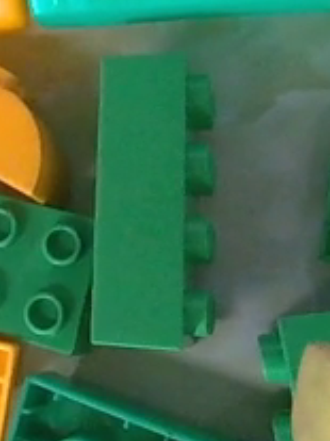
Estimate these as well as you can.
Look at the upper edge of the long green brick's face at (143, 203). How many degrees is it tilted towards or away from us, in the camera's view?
8° away
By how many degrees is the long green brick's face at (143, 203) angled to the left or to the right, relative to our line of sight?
8° left
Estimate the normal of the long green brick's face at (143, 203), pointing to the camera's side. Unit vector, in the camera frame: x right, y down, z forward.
x=-0.11, y=-0.11, z=-0.99
